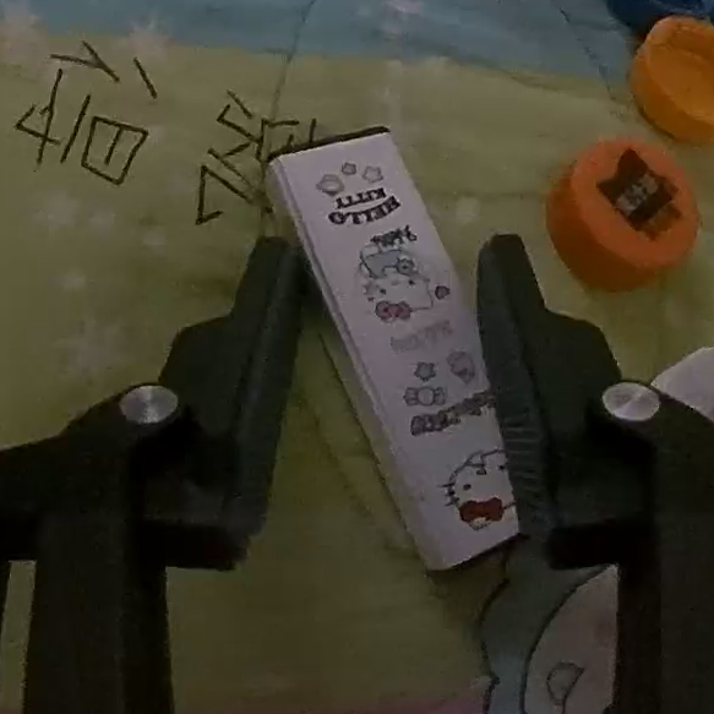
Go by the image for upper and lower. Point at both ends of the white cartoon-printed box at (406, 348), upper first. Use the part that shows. (338, 135) and (477, 557)
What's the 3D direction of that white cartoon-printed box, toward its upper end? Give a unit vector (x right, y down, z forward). [-0.28, -0.95, 0.14]
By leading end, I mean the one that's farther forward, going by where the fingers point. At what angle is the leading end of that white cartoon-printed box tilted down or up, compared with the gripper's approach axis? 45° up.
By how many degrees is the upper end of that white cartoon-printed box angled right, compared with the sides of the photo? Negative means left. -18
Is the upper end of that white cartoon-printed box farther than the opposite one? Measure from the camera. Yes.
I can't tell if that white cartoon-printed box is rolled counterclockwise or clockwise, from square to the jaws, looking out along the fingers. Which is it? Counterclockwise.
